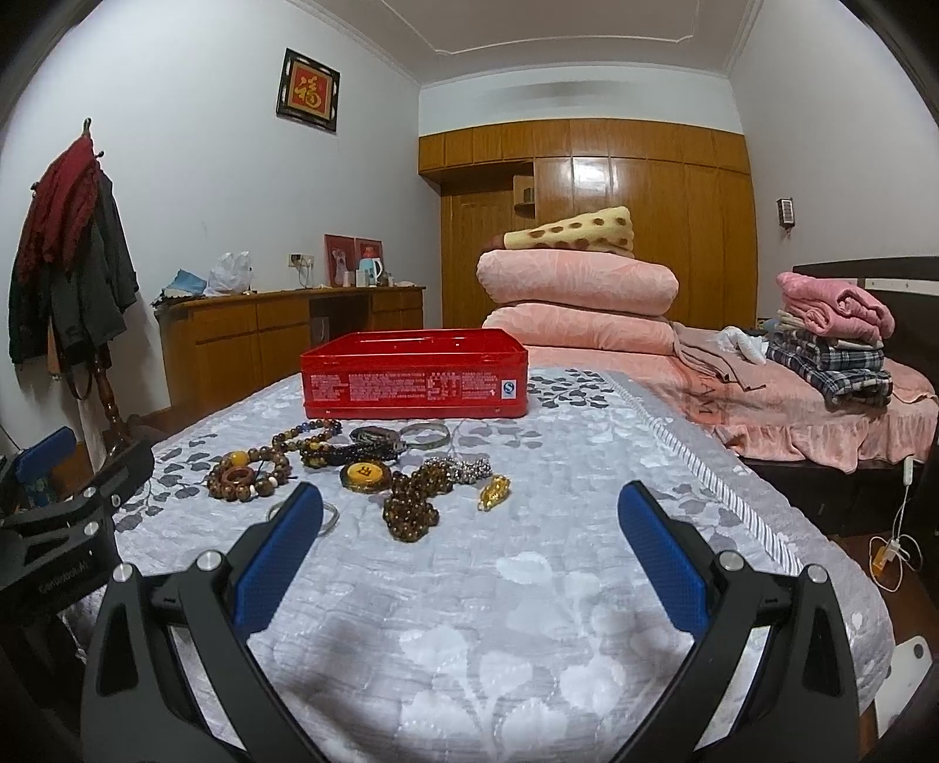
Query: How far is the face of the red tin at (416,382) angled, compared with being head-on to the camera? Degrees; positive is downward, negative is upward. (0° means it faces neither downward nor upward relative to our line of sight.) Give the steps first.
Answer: Normal (right, down, forward): [0.04, 0.23, -0.97]
Result: 14
